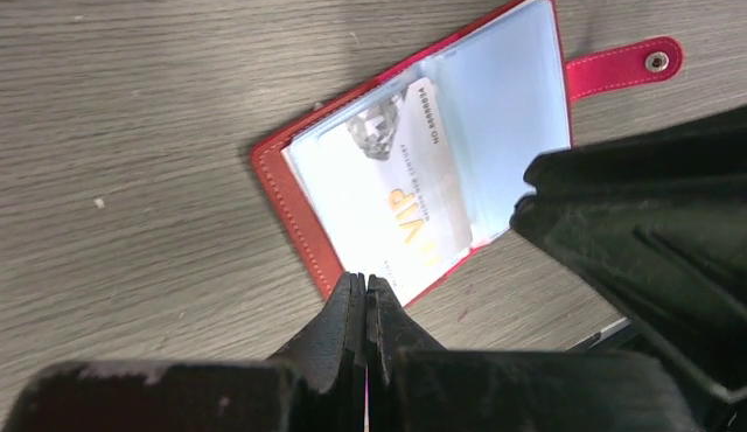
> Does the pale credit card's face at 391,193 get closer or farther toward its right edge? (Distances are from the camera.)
Farther
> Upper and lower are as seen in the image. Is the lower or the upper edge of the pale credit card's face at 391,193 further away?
The lower edge
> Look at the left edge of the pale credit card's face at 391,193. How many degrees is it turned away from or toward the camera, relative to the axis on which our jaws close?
29° toward the camera
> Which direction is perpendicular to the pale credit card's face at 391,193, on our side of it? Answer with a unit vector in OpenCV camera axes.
(0.50, 0.29, -0.82)
